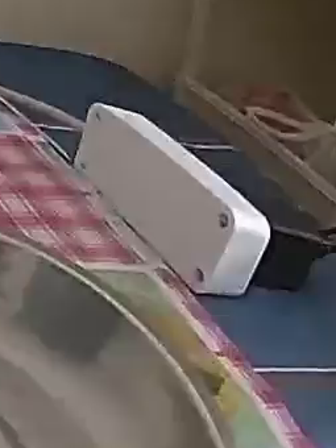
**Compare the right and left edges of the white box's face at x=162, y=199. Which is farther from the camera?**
Left.

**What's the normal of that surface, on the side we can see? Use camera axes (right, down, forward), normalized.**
x=-0.69, y=-0.09, z=-0.72

